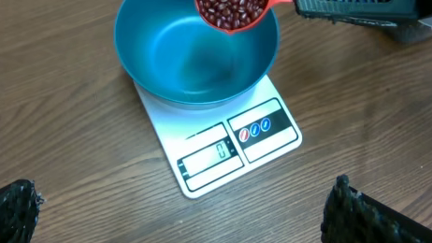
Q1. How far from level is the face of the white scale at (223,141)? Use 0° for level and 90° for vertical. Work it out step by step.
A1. Normal (right, down, forward): (0.14, -0.20, -0.97)
Up: (0.09, -0.31, -0.95)
Result: 7 deg

